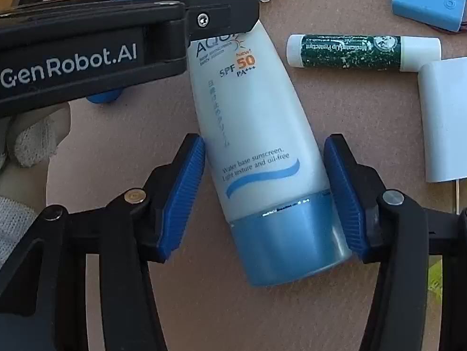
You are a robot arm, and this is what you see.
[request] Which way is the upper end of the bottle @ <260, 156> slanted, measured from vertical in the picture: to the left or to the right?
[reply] To the left.
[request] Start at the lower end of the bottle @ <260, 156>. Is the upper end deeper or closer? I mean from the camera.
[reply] Deeper.
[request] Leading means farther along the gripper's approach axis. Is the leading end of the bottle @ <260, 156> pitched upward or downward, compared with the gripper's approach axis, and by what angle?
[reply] 38 deg upward.
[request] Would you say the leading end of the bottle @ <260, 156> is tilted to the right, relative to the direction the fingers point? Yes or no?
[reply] No.
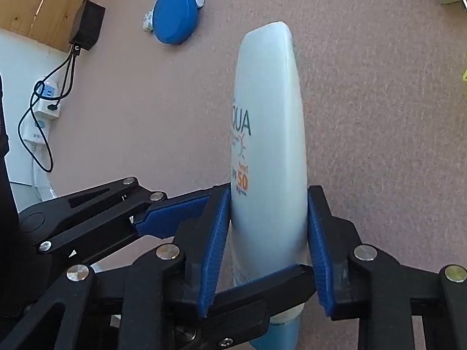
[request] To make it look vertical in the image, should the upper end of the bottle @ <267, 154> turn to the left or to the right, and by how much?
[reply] 0 deg.
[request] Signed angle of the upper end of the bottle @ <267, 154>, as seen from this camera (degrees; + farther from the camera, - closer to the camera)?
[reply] -4
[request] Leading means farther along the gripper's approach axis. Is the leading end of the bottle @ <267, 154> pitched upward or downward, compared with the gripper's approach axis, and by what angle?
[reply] 71 deg upward.
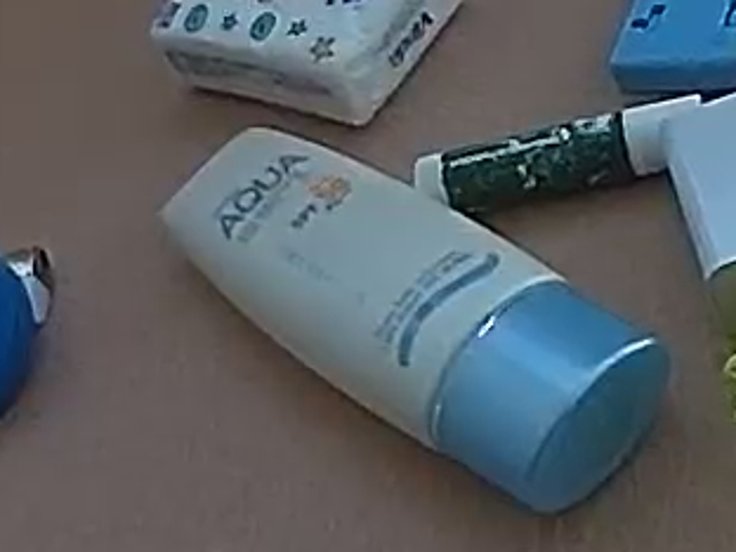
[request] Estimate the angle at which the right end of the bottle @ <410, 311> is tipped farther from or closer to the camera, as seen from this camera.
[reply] 44 deg closer to the camera.
